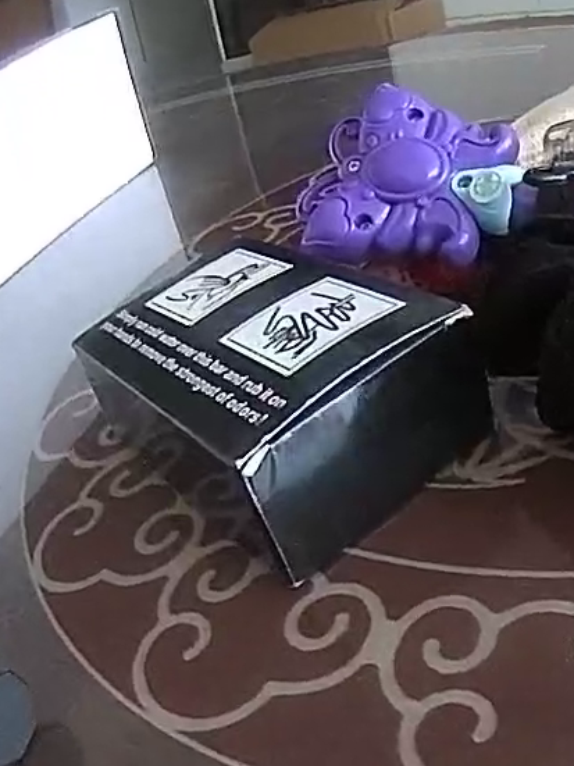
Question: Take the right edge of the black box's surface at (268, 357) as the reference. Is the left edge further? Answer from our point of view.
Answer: yes

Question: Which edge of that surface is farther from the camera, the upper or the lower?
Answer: the upper edge

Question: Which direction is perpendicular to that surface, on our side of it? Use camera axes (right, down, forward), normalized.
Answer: (-0.36, -0.80, -0.48)

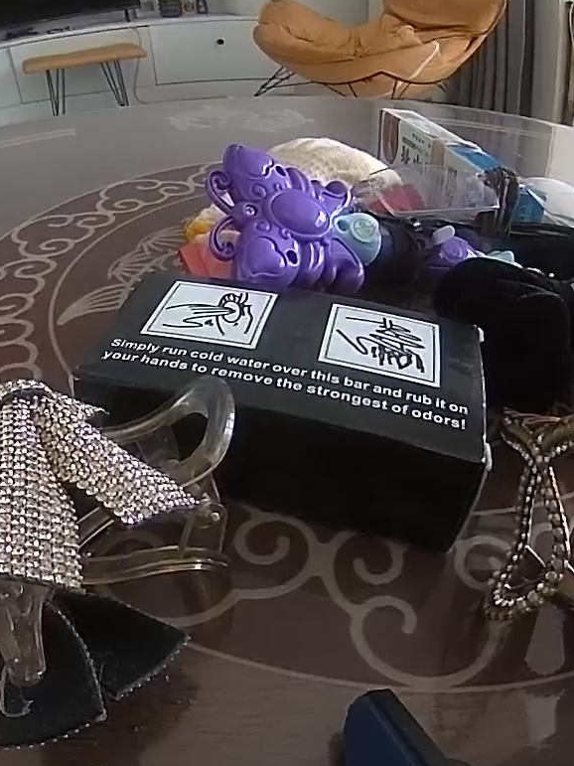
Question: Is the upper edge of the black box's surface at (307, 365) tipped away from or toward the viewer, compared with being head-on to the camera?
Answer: away

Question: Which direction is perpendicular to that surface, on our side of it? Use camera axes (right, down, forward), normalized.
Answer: (0.07, -0.80, -0.59)

